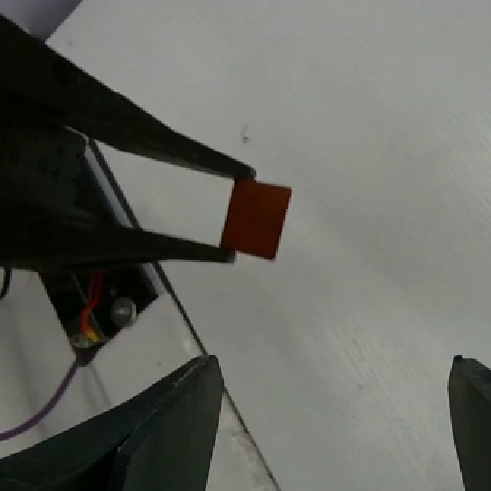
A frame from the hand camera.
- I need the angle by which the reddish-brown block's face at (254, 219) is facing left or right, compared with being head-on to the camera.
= 28 deg left
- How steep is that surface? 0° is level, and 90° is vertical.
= 6 deg
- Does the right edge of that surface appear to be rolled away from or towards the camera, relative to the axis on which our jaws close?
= Towards
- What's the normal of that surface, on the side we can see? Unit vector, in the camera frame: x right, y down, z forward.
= x=-0.48, y=-0.09, z=-0.87
